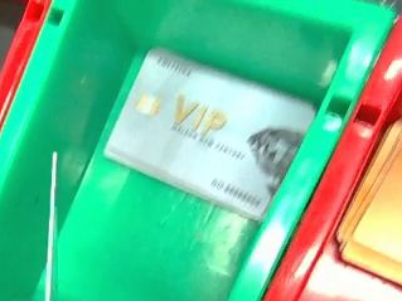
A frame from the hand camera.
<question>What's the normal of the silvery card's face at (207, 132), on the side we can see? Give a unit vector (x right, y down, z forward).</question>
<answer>[-0.12, -0.23, -0.97]</answer>
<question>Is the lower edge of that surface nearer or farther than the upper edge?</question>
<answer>nearer</answer>
